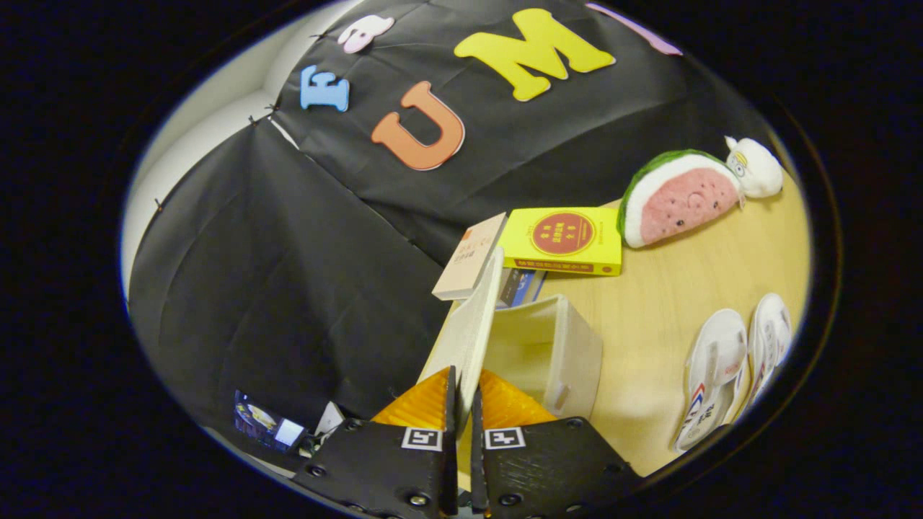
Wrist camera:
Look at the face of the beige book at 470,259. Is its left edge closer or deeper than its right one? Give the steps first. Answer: Normal (right, down, forward): [-0.68, -0.60, -0.42]
Result: deeper
